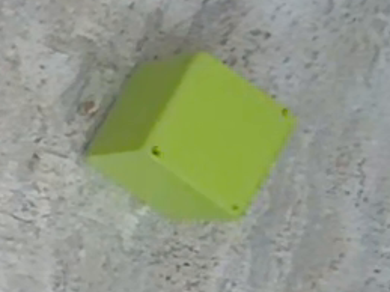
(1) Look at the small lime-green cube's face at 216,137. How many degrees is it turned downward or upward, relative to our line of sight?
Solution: Up by 4°.
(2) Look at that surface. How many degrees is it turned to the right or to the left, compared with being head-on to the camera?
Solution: Right by 32°.
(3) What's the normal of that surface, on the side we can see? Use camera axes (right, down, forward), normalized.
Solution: (0.52, -0.05, -0.85)
